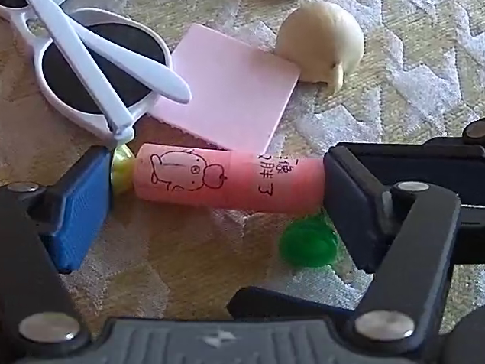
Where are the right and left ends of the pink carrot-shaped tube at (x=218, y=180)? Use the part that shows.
(x=324, y=189) and (x=111, y=168)
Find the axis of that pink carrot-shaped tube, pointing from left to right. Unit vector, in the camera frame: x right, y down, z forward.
x=0.99, y=0.09, z=-0.12
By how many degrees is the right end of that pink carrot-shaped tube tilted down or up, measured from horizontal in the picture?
Down by 6 degrees
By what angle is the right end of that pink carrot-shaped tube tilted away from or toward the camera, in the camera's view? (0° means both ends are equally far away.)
Toward the camera by 9 degrees
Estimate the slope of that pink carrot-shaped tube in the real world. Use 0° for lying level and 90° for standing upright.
13 degrees
